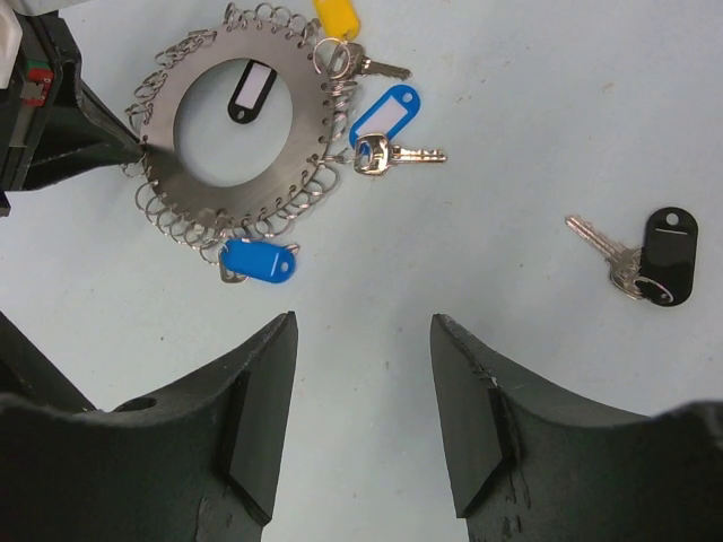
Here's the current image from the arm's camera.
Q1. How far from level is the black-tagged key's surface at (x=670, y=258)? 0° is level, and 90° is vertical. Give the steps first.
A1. Normal (right, down, forward): [-0.30, -0.19, -0.93]
Up: [-0.28, -0.15, -0.95]
Result: 3°

